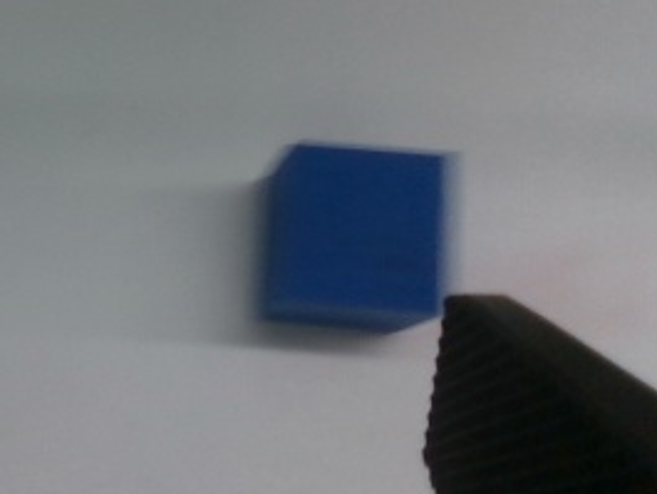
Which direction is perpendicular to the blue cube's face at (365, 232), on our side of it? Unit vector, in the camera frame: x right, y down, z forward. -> (0.23, -0.14, -0.96)
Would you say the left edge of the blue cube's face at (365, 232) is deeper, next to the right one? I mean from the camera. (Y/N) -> N
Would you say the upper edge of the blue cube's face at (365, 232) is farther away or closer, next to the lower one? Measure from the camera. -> farther away
